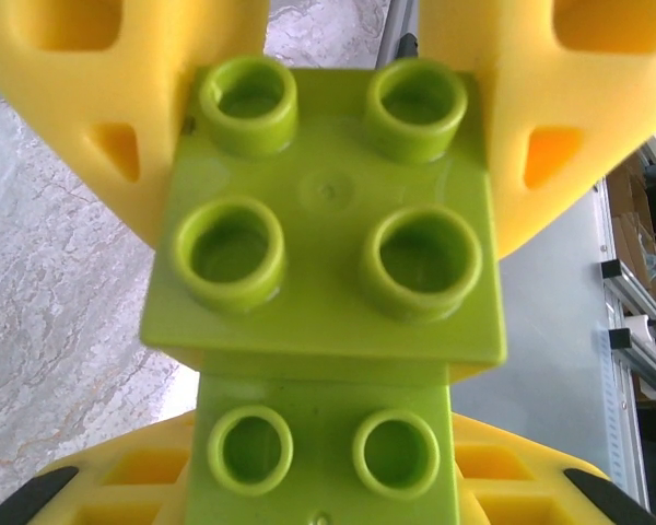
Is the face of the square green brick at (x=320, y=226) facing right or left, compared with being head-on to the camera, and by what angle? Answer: 0 degrees
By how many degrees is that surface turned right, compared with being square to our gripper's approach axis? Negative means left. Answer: 0
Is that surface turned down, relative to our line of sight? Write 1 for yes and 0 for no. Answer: 0
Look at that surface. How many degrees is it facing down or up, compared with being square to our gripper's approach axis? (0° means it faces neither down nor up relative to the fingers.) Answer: 43 degrees up
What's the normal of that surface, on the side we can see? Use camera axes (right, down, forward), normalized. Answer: [0.02, -0.30, -0.96]
